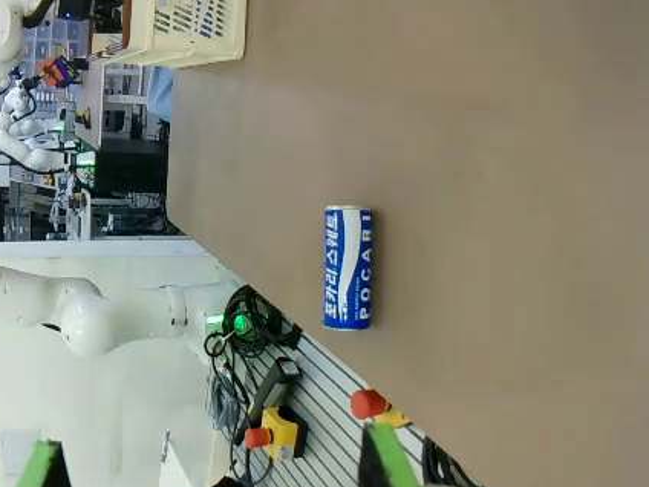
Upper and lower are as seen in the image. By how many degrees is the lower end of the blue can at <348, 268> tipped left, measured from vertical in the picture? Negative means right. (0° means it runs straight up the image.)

2

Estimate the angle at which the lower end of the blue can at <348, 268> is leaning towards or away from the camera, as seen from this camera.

away from the camera by 4°

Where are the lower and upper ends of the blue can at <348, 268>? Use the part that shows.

<344, 330> and <349, 207>

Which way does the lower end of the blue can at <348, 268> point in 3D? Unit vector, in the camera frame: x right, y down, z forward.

[-0.03, 1.00, 0.02]

